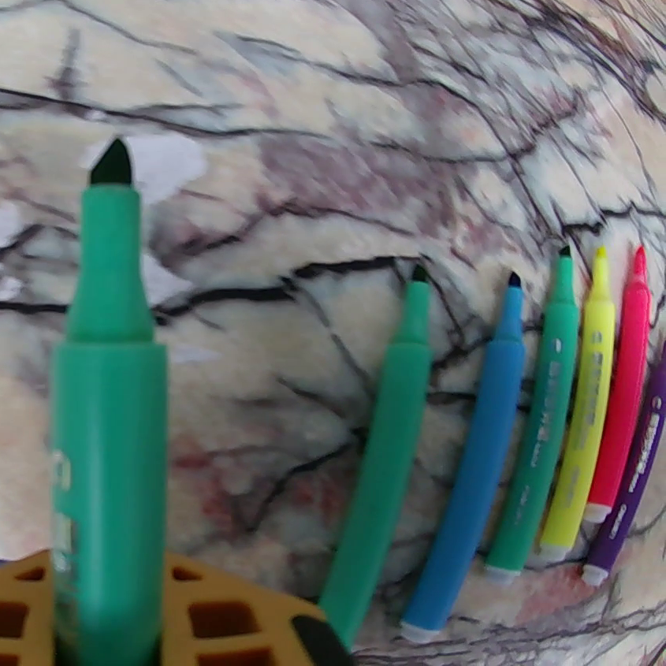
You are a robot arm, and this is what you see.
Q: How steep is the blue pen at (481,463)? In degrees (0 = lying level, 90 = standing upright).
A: 1 degree.
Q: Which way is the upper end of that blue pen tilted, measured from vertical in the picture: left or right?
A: Right.
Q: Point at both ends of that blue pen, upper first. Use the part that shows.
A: (514,273) and (413,641)
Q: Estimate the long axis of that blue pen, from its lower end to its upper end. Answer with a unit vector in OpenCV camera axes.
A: x=0.24, y=-0.93, z=0.26
